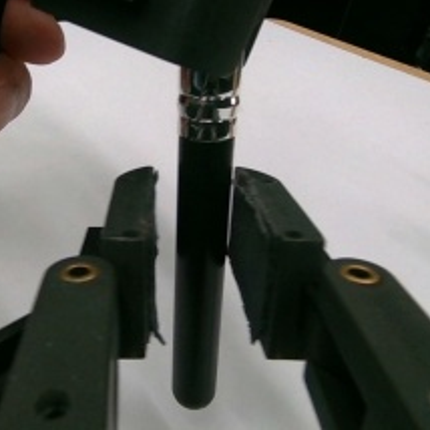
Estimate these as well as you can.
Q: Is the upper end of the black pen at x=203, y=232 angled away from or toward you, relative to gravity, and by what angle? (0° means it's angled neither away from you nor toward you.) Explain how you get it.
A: Ends: upper x=210, y=68; lower x=194, y=407
Axis, lower to upper (right, down, forward): (0.05, -0.95, -0.30)
Up: (0.17, -0.77, -0.61)
Result: 20 degrees away
